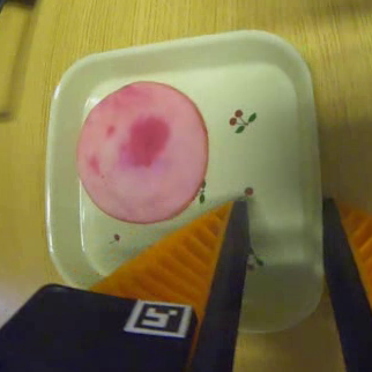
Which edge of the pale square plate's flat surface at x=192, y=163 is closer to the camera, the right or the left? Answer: Right.
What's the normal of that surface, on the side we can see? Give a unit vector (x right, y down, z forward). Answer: [-0.46, 0.02, -0.89]
